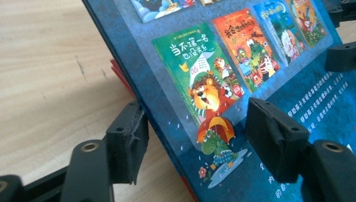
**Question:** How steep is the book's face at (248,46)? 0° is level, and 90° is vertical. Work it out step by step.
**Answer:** Normal (right, down, forward): (0.36, -0.19, -0.91)
Up: (0.22, -0.52, -0.83)
Result: 21 deg.

